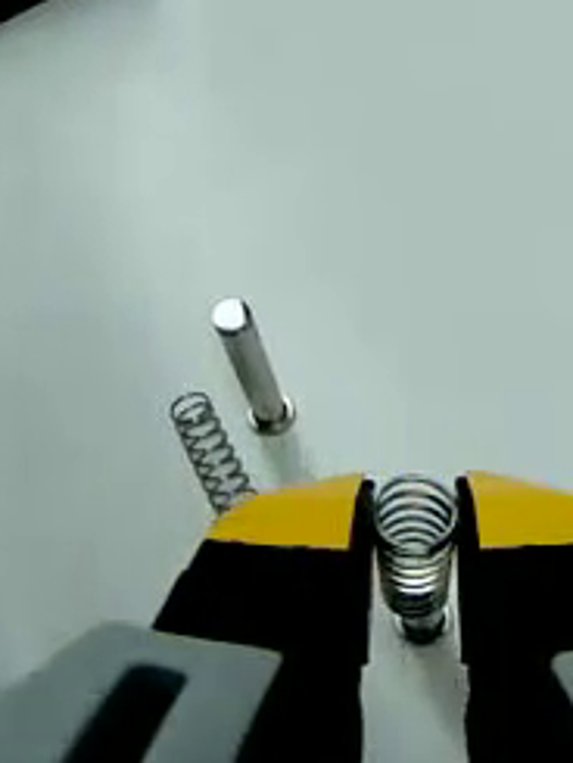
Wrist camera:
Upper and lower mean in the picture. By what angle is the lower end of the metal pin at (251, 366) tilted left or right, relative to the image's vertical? right by 22 deg
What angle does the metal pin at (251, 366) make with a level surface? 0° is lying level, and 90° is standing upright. 89 deg
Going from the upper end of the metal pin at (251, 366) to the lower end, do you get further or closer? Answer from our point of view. further
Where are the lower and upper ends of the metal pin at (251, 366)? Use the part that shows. (279, 432) and (225, 299)
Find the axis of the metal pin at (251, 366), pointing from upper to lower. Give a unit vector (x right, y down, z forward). (0.19, 0.55, 0.81)
